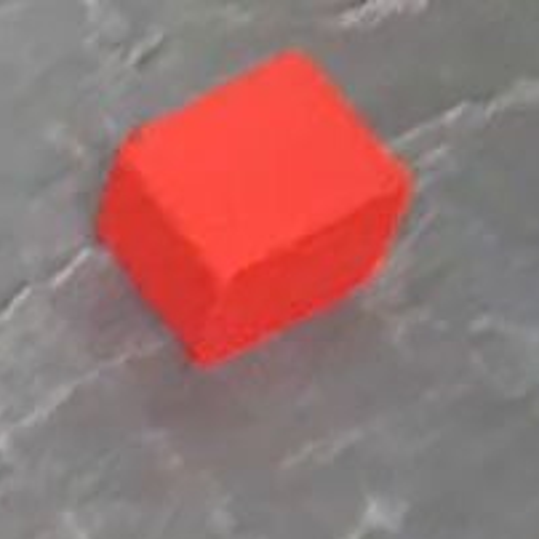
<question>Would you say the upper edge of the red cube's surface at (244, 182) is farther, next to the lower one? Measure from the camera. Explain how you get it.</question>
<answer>Normal (right, down, forward): x=0.19, y=-0.69, z=-0.70
Result: Yep.</answer>
